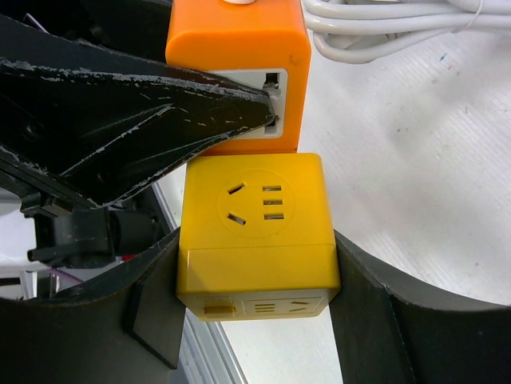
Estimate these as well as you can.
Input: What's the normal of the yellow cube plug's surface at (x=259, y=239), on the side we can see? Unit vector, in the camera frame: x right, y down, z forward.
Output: [-0.02, -0.43, -0.90]
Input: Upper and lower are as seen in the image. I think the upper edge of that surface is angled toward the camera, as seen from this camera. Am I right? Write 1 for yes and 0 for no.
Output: 0
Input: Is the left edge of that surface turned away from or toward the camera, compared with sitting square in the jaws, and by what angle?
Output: 0 deg.
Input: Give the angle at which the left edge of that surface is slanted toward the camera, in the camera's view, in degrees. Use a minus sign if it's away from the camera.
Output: 0
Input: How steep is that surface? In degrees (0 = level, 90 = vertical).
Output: 42 deg.
